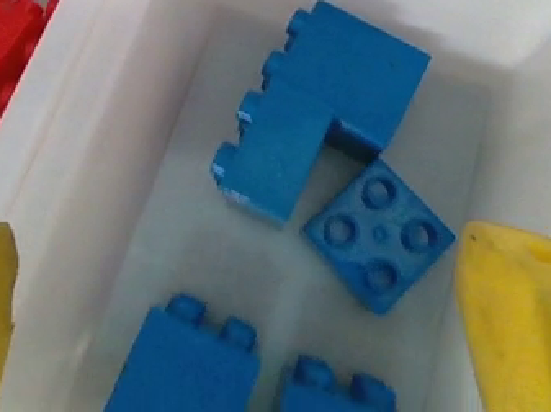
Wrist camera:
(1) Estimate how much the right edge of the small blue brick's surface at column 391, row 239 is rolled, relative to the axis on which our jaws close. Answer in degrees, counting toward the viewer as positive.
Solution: 1
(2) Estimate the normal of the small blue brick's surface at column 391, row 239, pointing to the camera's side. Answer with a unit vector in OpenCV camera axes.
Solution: [0.04, -0.13, -0.99]
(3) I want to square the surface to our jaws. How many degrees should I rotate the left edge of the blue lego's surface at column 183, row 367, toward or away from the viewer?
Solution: Turn it 2 deg toward the viewer
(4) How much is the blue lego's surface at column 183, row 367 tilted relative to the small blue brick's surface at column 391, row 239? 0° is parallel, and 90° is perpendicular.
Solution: 2 deg
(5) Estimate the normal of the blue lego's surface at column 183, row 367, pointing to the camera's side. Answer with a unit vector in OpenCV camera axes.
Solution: [0.02, -0.10, -0.99]
